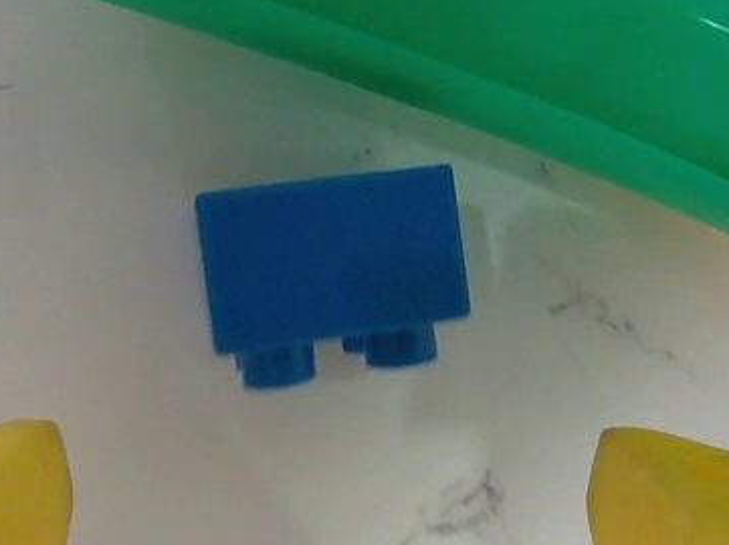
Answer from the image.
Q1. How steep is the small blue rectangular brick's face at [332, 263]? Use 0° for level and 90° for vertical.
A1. 2 degrees

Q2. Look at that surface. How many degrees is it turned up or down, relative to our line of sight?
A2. down by 3 degrees

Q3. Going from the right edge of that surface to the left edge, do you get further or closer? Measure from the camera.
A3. closer

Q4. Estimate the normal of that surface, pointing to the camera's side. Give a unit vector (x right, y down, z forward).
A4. (0.21, 0.06, -0.98)

